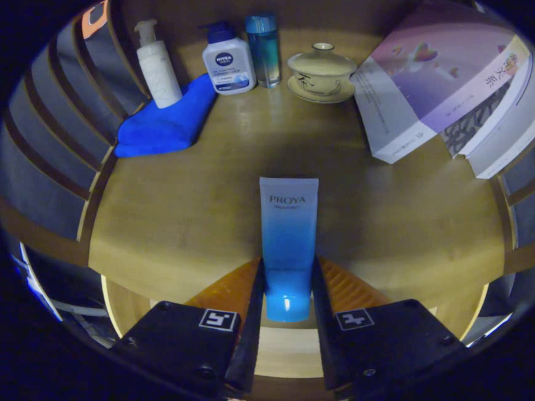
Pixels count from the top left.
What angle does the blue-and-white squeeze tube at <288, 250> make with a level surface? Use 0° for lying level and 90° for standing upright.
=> 19 degrees.
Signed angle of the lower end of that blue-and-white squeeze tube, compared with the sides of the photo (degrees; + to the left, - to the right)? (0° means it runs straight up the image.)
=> -1
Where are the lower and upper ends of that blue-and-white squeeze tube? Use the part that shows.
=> <289, 321> and <288, 177>
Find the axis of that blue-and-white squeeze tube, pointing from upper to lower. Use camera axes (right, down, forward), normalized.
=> x=0.00, y=1.00, z=-0.03
